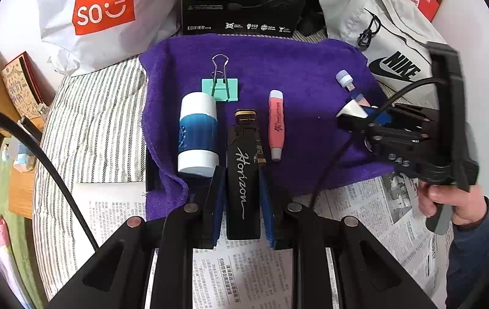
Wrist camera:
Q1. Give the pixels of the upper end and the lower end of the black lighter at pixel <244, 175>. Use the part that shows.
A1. <244, 109> and <242, 240>

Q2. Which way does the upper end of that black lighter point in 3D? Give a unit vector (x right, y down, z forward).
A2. (0.01, -0.94, 0.34)

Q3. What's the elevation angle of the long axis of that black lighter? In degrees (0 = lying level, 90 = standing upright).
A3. 2°

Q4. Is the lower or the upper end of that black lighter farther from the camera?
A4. the upper end

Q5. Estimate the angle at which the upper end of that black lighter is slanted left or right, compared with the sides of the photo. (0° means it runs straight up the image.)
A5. 1° right

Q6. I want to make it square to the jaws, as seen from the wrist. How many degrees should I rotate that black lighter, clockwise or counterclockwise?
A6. turn it 2° counterclockwise

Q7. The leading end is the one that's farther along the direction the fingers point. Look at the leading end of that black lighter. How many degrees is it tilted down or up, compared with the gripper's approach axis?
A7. 46° up

